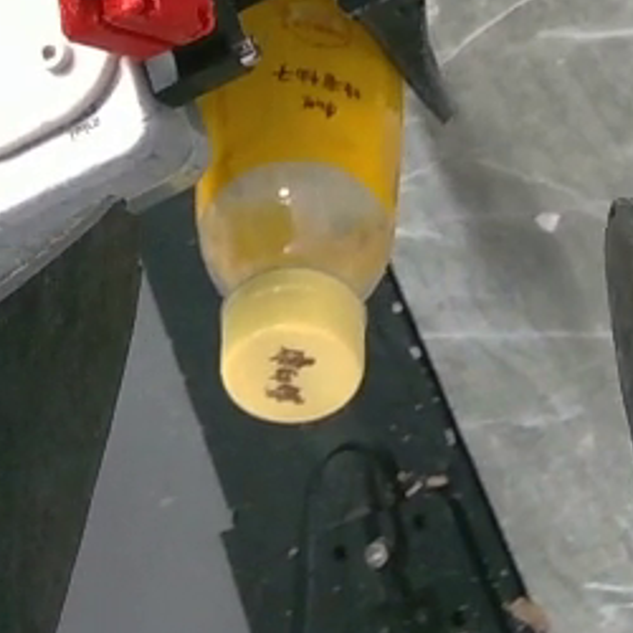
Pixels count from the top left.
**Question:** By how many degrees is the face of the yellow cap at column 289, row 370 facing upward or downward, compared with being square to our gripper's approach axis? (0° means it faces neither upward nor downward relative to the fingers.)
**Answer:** 27° up

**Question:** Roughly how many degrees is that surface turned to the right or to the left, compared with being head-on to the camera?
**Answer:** 2° left

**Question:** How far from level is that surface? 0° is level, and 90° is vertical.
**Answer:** 39°

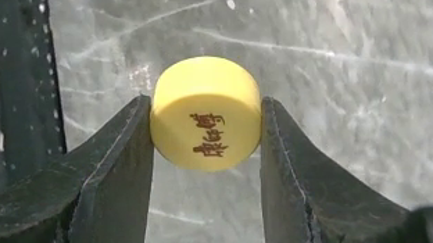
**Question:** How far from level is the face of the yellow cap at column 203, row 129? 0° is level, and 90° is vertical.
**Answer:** 48°

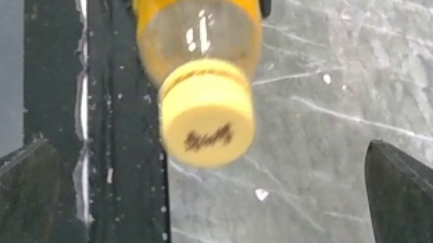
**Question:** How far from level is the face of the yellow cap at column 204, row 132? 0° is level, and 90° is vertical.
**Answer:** 49°

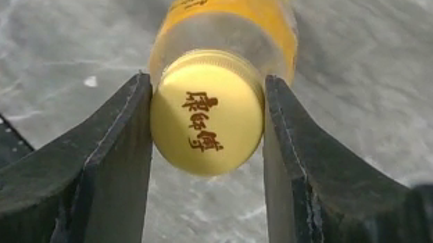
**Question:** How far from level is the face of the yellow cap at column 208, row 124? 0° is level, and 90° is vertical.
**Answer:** 14°

